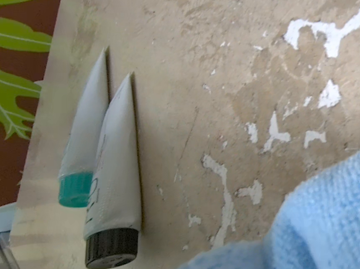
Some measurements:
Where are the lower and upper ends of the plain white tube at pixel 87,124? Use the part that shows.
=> 68,207 and 105,46
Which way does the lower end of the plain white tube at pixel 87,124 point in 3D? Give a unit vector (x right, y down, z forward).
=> (-0.03, 0.82, -0.57)
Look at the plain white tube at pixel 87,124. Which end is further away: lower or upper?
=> upper
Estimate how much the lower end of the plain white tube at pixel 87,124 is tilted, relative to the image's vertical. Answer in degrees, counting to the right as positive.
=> -13
